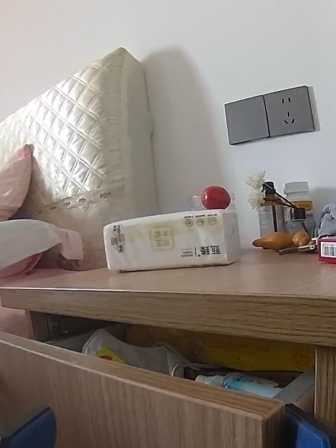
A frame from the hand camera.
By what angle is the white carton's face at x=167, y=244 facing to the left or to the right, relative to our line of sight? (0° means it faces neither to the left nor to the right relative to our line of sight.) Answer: Left by 21°
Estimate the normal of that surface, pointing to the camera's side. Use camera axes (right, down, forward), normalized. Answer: [-0.35, -0.01, -0.94]
